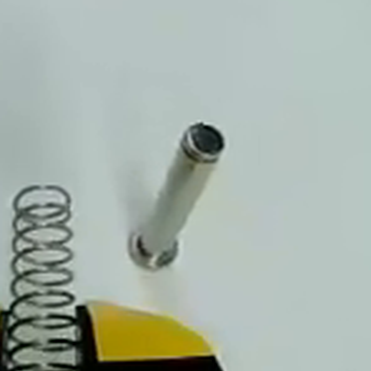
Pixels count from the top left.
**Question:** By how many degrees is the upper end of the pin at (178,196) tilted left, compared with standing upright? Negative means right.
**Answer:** -1

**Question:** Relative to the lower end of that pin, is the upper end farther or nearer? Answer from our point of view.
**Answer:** nearer

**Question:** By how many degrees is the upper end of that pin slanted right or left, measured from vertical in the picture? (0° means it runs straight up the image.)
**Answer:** 27° right

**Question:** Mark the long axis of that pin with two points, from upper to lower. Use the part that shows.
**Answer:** (211,126) and (141,265)

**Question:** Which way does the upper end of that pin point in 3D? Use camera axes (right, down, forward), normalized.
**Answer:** (0.28, -0.57, -0.77)

